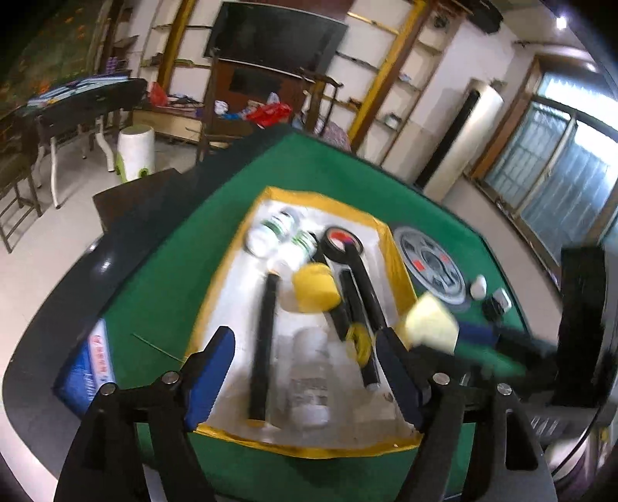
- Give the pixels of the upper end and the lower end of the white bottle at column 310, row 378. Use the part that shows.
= column 311, row 327 and column 308, row 428
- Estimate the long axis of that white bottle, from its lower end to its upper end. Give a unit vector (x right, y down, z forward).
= [0.02, -0.51, 0.86]
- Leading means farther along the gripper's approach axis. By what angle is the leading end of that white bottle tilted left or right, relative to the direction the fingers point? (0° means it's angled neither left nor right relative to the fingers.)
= right by 2°
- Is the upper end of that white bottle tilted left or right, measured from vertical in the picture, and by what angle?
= right by 1°
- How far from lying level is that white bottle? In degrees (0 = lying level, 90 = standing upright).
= 10°
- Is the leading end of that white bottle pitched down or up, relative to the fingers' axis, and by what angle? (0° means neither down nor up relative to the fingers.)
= up by 19°
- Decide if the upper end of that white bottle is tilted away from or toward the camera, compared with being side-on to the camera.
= away
